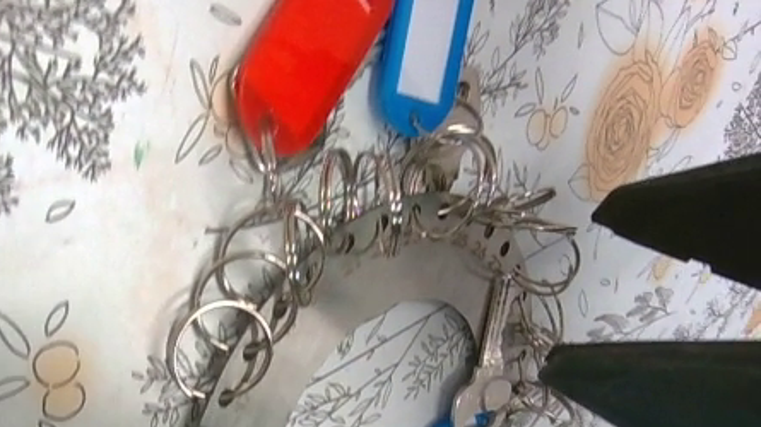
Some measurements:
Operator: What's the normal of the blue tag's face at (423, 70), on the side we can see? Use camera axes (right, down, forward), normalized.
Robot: [0.74, 0.08, -0.67]
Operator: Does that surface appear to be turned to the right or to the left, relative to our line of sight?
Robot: To the right.
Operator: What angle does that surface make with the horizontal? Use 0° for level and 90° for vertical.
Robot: 5 deg.
